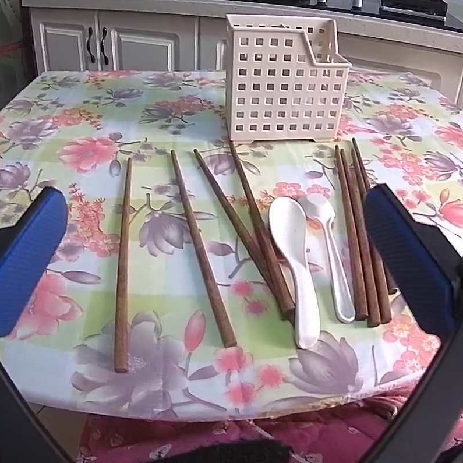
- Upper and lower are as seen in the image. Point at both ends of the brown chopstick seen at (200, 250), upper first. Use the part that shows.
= (172, 150) and (231, 347)
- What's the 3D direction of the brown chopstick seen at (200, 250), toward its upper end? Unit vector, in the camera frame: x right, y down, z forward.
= x=-0.28, y=-0.69, z=0.67
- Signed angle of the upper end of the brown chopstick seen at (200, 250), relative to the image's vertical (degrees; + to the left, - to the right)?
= 17
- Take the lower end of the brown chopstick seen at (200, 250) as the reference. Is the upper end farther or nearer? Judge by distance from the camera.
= Farther.
